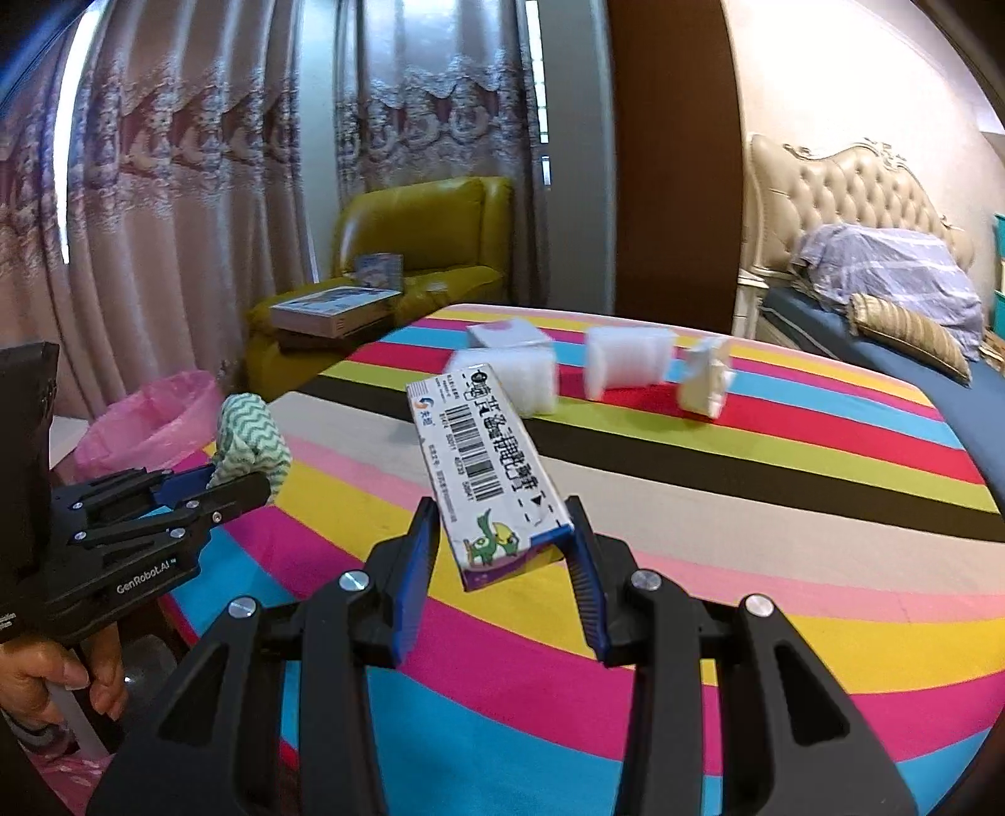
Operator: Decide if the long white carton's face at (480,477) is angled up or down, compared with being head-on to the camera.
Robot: Up
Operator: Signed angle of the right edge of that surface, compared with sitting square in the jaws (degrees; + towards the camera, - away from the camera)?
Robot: 5
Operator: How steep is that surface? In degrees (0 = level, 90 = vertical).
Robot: 17°
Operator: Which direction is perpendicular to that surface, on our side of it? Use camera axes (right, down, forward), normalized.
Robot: (-0.07, -0.67, -0.73)
